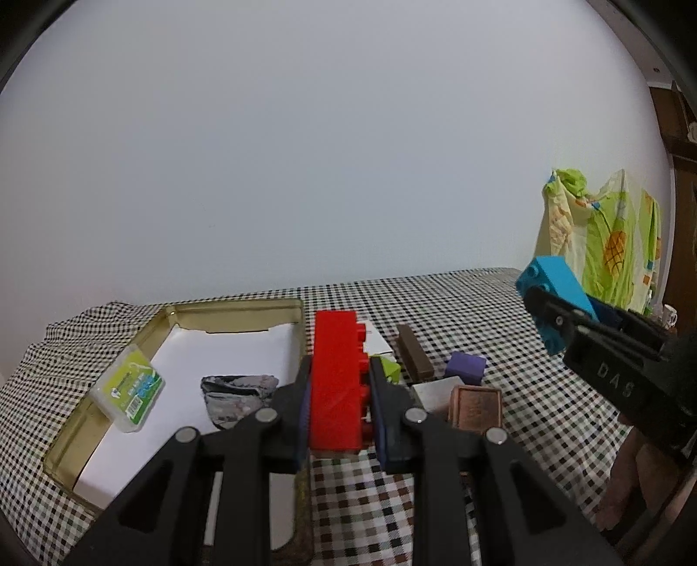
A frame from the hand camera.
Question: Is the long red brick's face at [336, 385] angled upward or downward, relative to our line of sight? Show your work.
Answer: Normal (right, down, forward): [0.01, -0.67, -0.74]
Result: Upward.

